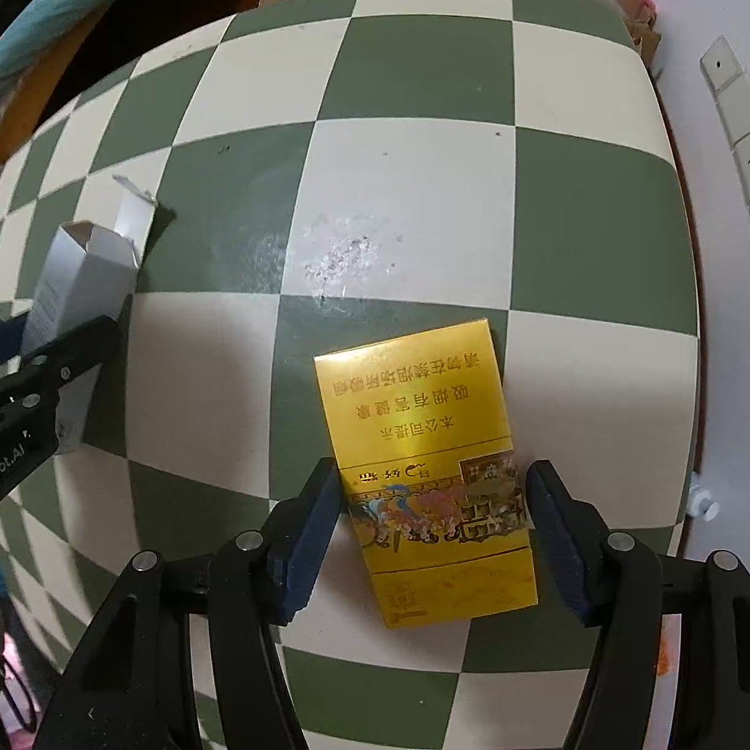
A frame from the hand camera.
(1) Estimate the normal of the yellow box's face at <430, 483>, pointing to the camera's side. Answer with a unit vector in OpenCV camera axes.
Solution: [-0.17, -0.01, -0.98]
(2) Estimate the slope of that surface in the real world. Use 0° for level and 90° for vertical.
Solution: 3°.
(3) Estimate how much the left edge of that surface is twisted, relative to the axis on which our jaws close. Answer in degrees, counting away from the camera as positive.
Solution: 1
